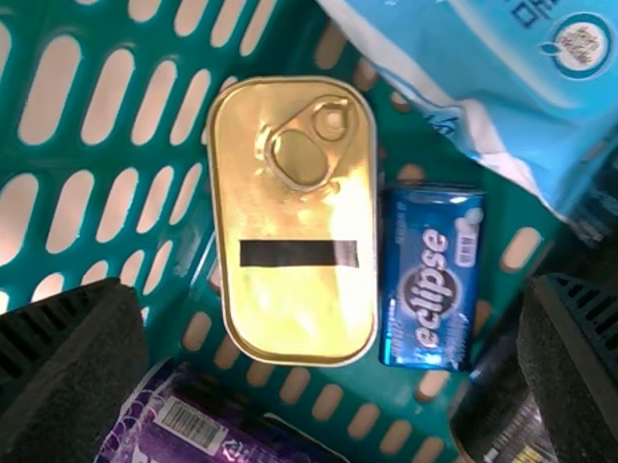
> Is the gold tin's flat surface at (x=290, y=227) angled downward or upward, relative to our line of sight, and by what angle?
13° down
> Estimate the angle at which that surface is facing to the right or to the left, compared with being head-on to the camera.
14° left
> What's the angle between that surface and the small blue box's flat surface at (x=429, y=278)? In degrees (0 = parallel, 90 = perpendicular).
2°
